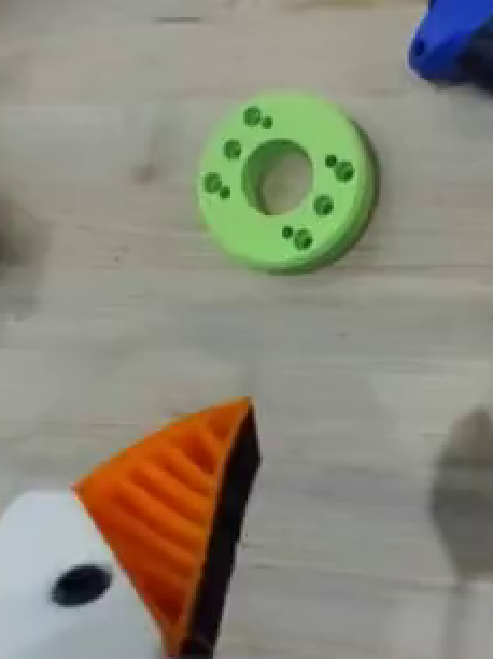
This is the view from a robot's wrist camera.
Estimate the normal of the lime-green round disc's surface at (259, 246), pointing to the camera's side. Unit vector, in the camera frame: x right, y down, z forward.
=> (-0.44, -0.13, -0.89)
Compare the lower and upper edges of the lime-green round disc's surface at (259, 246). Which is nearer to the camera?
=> The lower edge.
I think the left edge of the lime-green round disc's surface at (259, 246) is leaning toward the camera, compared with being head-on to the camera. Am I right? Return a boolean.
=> False
